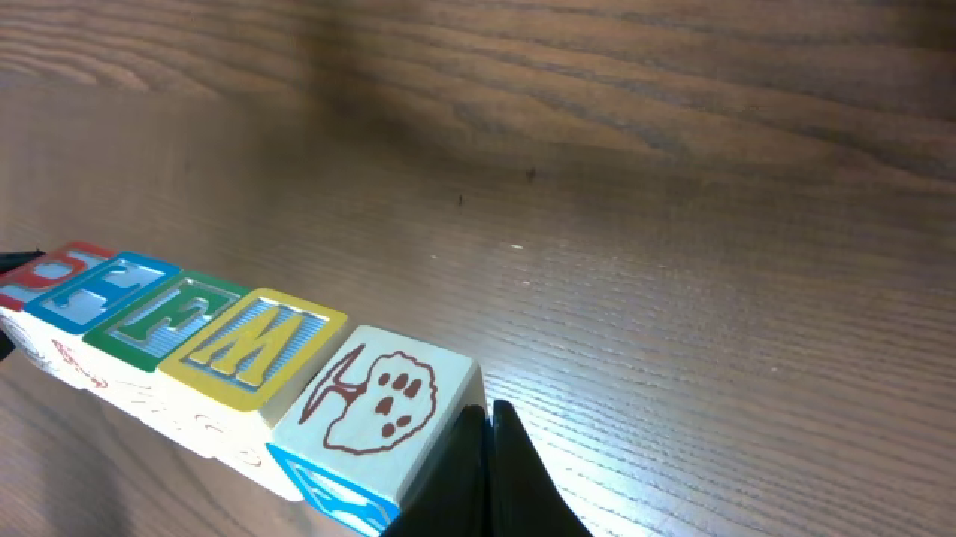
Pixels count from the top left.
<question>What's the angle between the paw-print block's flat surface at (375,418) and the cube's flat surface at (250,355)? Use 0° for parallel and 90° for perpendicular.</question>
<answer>5°</answer>
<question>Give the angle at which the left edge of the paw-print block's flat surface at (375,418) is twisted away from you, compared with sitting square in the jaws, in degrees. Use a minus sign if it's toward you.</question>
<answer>7</answer>
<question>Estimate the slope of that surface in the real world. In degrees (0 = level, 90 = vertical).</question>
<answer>48°</answer>
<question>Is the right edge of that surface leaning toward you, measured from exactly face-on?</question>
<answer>yes</answer>
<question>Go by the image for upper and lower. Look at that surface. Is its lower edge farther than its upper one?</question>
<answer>no</answer>
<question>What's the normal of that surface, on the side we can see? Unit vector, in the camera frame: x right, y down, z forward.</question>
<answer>(-0.12, -0.74, -0.66)</answer>
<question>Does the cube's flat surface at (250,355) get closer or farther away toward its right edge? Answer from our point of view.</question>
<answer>closer</answer>
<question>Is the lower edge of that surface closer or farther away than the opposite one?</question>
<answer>closer</answer>
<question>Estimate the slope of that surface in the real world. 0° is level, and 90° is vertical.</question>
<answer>52°</answer>
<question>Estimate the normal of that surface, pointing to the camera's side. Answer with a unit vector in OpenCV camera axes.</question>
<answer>(-0.13, -0.80, -0.59)</answer>
